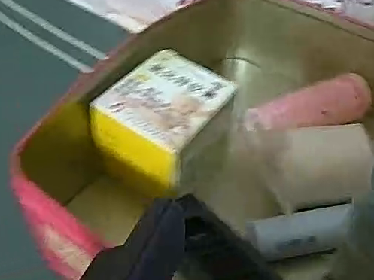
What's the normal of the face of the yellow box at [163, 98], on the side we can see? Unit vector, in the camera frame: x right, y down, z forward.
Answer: x=0.03, y=-0.64, z=-0.77
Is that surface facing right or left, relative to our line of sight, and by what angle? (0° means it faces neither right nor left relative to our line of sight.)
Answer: 0 deg
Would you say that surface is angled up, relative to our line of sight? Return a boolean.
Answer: true
